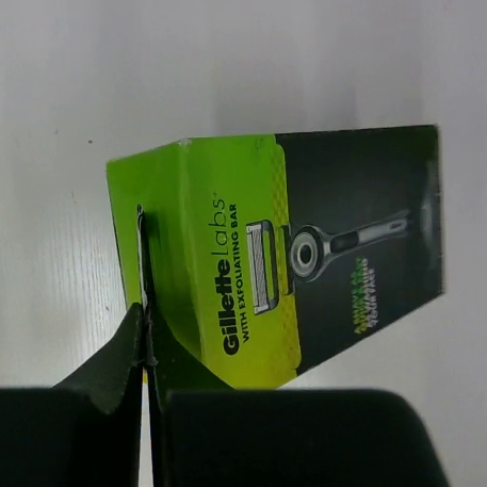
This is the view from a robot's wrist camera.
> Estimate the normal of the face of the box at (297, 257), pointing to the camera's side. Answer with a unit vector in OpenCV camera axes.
[0.72, 0.01, -0.69]
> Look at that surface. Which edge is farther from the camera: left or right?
right
